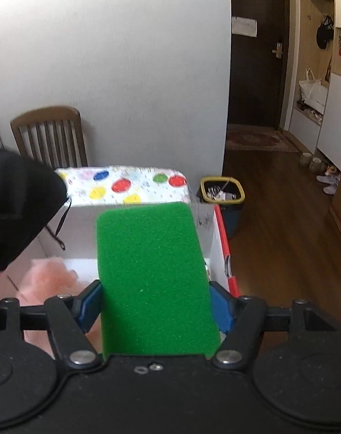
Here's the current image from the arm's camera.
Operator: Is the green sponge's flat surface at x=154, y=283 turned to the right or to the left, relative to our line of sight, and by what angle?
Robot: 0°.
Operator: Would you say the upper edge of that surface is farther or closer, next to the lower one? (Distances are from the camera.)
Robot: Farther.
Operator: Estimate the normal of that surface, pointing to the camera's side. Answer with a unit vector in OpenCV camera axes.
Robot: (0.06, -0.55, -0.84)
